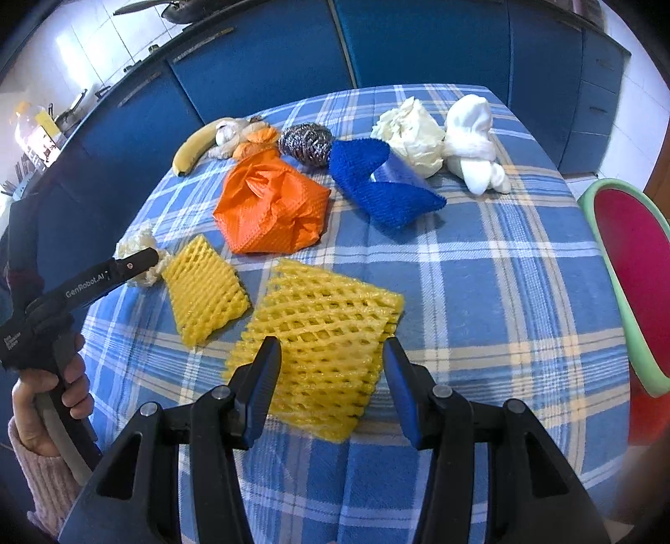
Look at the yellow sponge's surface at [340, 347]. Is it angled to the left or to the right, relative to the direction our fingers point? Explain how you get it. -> Normal (right, down, forward): x=-0.17, y=-0.45, z=-0.88
Fingers: x=-0.01, y=-0.24, z=0.97
Result: to the left
